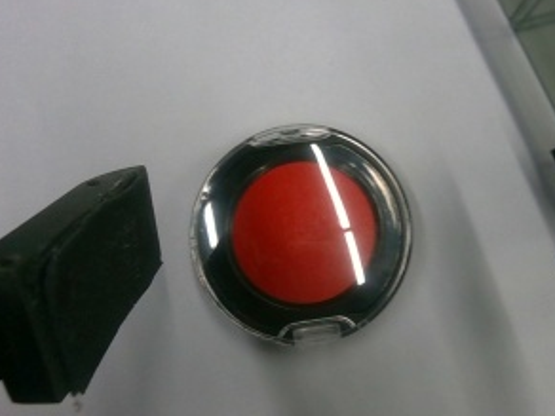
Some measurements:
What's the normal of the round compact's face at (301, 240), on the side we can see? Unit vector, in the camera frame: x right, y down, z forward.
x=-0.06, y=-0.21, z=-0.98
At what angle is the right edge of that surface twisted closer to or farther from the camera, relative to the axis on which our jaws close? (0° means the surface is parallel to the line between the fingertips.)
3 degrees farther
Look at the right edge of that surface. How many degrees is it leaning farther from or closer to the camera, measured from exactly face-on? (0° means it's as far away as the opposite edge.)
0 degrees
